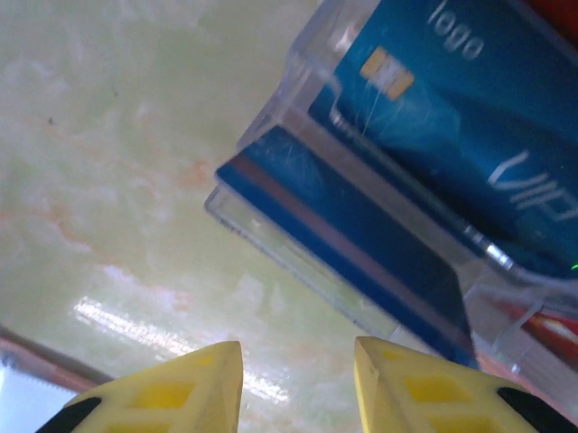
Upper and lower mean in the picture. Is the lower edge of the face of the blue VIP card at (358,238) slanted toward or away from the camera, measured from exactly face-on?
Toward

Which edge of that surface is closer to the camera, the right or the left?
Left

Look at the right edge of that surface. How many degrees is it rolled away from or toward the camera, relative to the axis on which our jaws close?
33° away

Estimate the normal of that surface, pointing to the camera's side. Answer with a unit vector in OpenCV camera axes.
[0.52, -0.54, -0.66]

